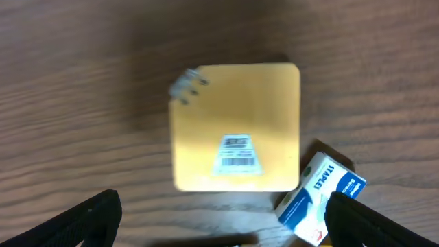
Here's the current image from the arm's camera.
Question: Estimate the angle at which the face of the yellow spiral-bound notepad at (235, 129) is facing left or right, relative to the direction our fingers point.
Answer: left by 4 deg

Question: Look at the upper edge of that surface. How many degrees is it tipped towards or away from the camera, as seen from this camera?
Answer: towards the camera by 10 deg

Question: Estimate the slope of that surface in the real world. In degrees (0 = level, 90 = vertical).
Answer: 3 deg

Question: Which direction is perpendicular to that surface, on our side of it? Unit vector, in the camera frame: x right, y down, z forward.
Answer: [-0.08, 0.15, -0.99]

